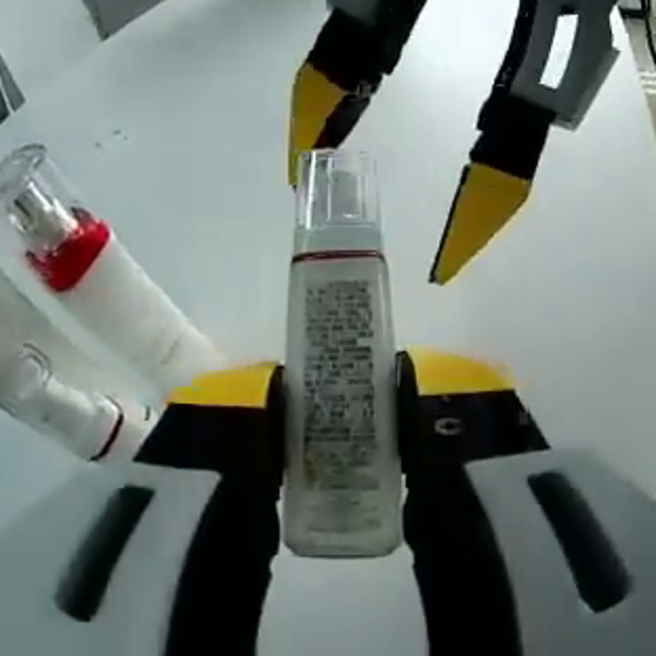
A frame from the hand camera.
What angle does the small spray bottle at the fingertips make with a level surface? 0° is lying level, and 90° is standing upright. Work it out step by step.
Ends: lower (344, 557); upper (335, 152)
Axis, upper to lower (right, down, forward): (0.01, 0.97, -0.24)
Up: (-0.29, -0.49, -0.83)
Result: 16°
